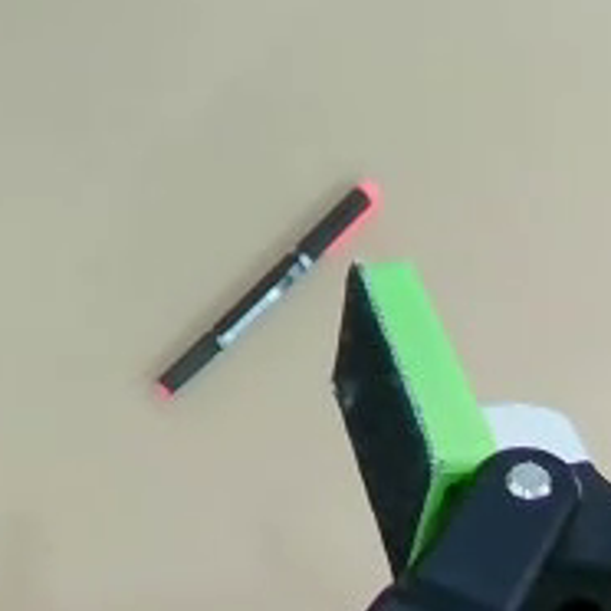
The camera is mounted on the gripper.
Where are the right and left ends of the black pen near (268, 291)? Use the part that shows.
(374, 186) and (159, 393)

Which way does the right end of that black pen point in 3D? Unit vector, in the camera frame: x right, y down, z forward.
[0.69, -0.68, 0.25]

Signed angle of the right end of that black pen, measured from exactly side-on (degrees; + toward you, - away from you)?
-14

